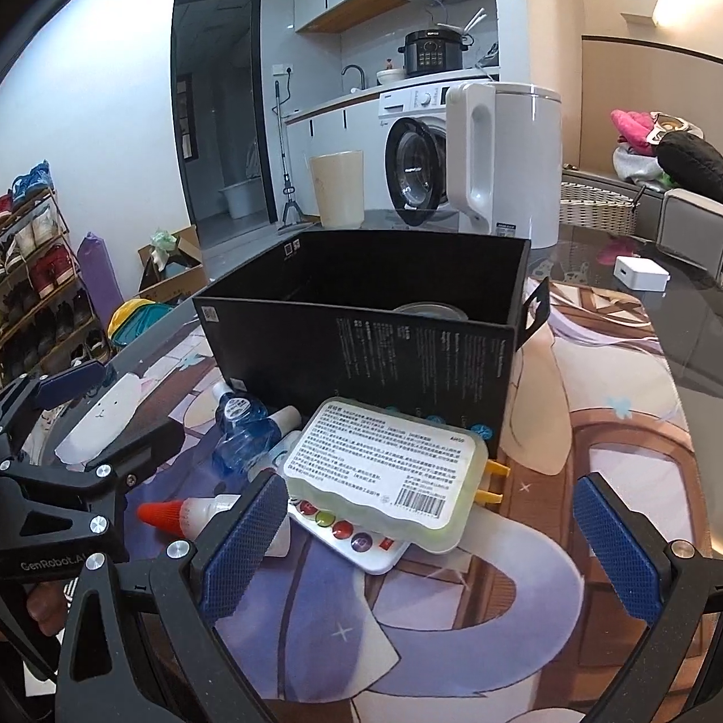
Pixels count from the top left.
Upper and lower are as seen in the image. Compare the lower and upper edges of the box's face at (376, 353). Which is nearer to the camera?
The upper edge.
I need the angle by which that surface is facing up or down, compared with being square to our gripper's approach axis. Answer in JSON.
{"direction": "down", "degrees": 25}
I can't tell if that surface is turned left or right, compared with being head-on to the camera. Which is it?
Left.
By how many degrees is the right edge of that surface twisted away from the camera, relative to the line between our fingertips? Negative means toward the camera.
-17
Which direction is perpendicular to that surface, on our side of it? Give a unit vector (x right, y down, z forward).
x=-0.43, y=0.57, z=-0.70
